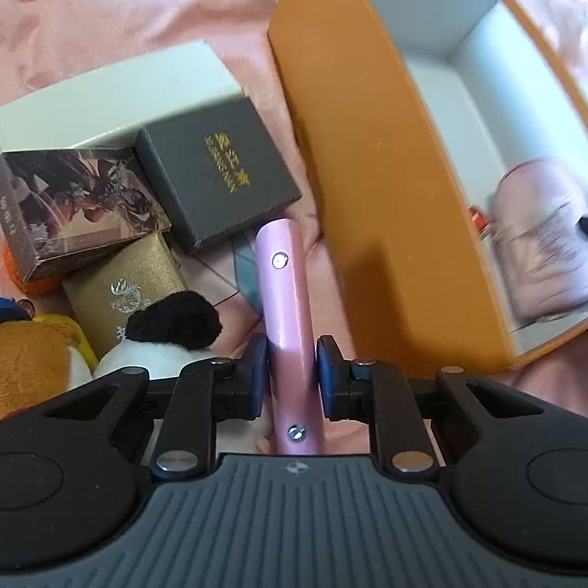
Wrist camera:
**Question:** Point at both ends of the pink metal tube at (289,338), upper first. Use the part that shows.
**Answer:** (278,219) and (302,456)

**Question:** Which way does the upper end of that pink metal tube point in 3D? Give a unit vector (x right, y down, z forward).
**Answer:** (-0.10, -0.96, 0.25)

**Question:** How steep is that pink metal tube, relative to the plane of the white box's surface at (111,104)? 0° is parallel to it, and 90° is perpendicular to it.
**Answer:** 0 deg

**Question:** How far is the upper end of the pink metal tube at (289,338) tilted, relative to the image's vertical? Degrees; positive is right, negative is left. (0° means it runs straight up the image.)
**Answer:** -6

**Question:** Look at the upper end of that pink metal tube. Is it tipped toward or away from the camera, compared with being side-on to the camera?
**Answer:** away

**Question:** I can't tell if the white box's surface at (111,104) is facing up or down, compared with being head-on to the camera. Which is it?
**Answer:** up

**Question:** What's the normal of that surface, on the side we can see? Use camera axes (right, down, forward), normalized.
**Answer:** (0.32, -0.27, -0.91)

